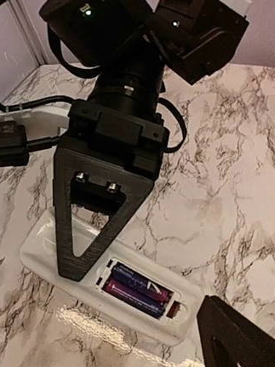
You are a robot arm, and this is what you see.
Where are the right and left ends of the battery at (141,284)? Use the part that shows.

(169,299) and (112,268)

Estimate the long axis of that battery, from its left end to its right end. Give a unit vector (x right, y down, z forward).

x=0.86, y=0.50, z=0.07

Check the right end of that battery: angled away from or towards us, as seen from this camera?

Away.

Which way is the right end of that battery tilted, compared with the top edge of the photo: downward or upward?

Down.

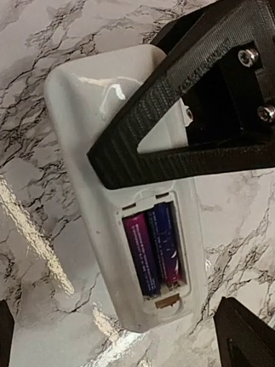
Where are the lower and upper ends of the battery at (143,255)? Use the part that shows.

(153,296) and (132,215)

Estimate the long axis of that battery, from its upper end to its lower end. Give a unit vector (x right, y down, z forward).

x=0.22, y=0.90, z=0.37

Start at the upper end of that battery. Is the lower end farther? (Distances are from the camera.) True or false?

True.

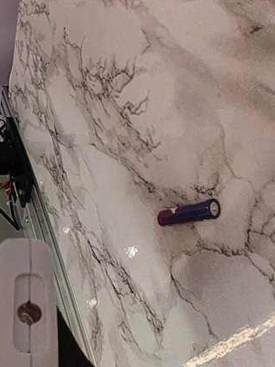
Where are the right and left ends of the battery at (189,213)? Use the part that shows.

(220,207) and (157,219)

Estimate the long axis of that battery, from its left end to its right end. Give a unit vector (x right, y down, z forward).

x=0.63, y=-0.20, z=-0.75

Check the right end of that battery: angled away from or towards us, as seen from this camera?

Towards.

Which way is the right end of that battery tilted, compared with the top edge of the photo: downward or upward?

Up.

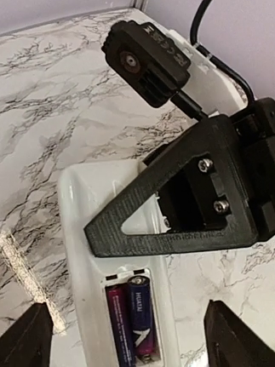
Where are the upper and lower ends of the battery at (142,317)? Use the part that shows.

(138,275) and (146,359)

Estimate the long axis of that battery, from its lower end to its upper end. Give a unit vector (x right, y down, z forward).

x=-0.10, y=-0.99, z=0.07

